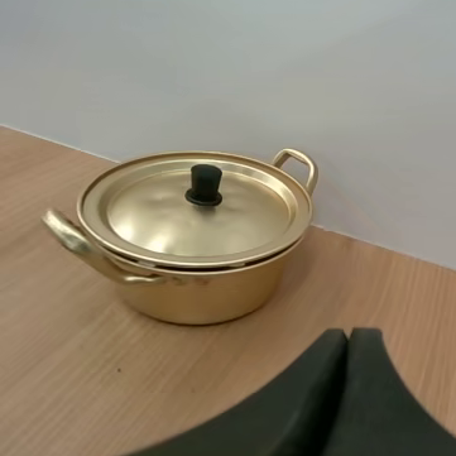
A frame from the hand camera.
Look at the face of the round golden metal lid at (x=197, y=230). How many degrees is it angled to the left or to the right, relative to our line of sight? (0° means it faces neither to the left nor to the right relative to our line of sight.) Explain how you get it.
Normal (right, down, forward): [0.05, -0.82, -0.56]
Result: To the right by 1 degree.
